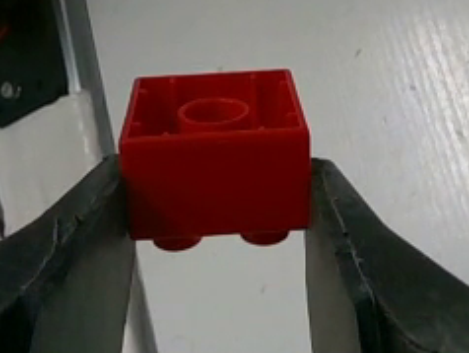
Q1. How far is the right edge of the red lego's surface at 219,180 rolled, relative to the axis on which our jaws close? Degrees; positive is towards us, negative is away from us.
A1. -1

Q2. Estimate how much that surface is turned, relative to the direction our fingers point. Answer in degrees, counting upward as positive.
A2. 32

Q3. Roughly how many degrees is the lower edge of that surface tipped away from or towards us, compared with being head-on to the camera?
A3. away from us by 26 degrees

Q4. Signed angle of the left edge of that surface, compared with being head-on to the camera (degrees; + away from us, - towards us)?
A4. 2

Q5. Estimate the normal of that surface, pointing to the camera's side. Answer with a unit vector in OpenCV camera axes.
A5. [-0.01, 0.43, -0.90]

